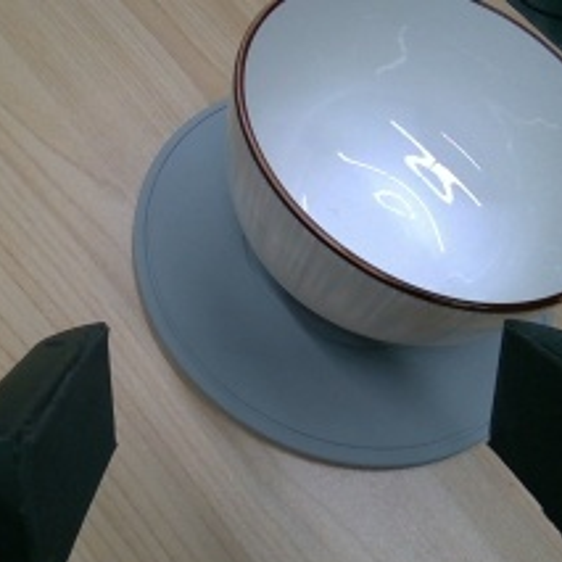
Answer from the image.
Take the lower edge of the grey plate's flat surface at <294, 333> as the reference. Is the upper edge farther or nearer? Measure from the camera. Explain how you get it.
Normal (right, down, forward): [0.25, -0.46, -0.85]
Result: Farther.
